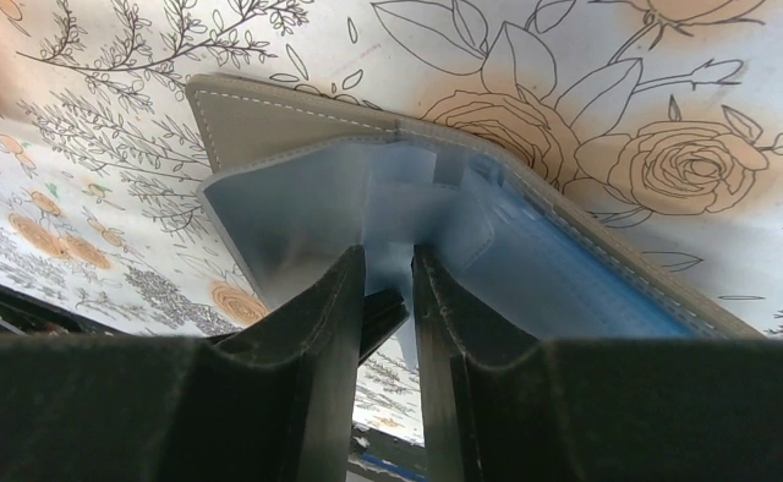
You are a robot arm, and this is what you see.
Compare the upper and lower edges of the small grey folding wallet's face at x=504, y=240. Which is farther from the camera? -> Lower
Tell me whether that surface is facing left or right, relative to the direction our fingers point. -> Left
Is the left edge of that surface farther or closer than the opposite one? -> Farther
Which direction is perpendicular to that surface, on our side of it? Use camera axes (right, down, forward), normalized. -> x=-0.44, y=0.64, z=-0.62
